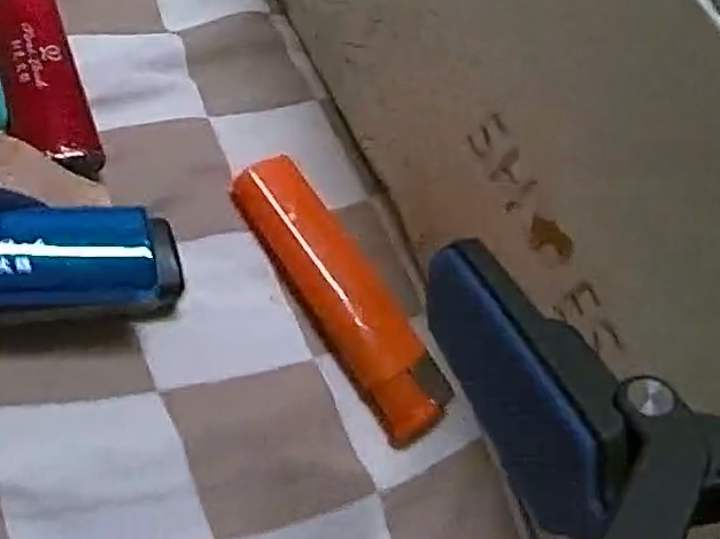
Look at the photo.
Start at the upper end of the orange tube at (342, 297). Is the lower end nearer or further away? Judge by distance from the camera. nearer
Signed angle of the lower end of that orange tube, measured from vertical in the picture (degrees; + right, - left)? 33
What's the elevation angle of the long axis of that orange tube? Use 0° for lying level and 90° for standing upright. 2 degrees
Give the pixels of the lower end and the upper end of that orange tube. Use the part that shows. (427, 431) and (253, 163)
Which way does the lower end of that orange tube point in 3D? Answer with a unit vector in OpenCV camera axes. (0.55, 0.81, -0.20)
